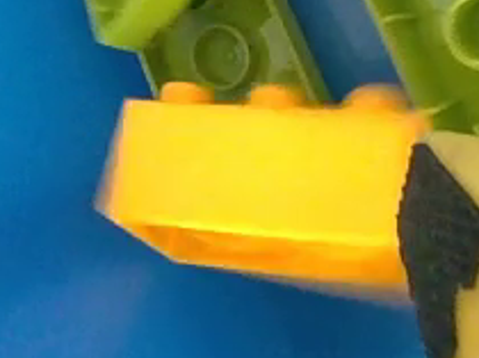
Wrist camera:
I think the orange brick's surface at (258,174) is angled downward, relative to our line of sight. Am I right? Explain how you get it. Normal (right, down, forward): (-0.33, -0.22, -0.92)
Result: No.
